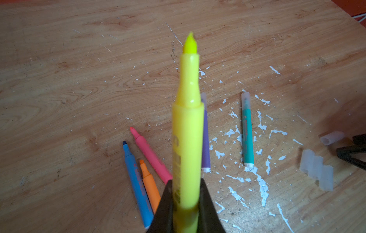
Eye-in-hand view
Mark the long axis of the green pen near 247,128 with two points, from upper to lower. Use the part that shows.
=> 245,92 and 249,167
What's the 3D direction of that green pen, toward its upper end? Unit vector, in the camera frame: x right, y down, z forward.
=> x=0.14, y=-0.92, z=0.36
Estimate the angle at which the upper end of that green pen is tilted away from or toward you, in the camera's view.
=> away from me by 19°
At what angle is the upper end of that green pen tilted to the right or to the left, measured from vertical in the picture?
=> to the left by 3°
